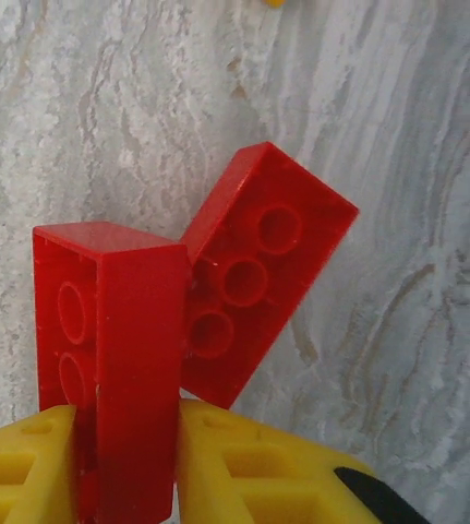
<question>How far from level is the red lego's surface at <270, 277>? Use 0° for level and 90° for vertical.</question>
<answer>3°.</answer>
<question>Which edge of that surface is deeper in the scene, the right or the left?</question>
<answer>Right.</answer>
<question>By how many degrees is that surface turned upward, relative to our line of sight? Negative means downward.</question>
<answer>-10</answer>
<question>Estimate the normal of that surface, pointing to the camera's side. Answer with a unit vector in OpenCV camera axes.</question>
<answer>(0.42, 0.11, -0.90)</answer>
